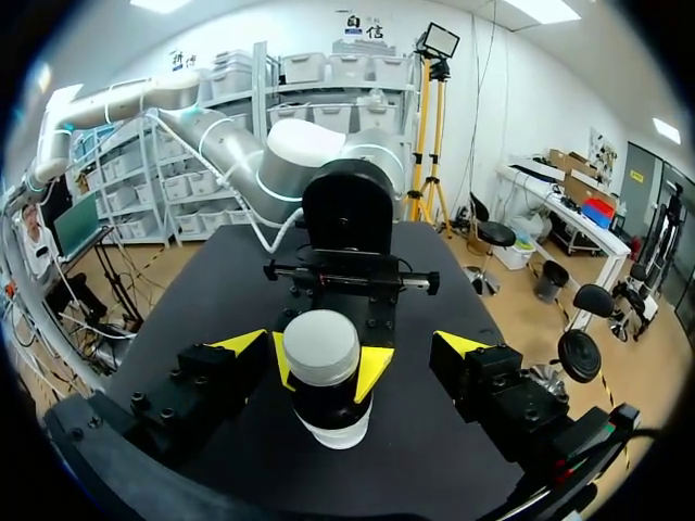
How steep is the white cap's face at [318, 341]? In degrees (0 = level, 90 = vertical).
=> 3 degrees
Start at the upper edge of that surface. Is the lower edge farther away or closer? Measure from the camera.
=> closer
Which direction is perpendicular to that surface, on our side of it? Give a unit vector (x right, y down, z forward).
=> [-0.02, -0.80, -0.61]
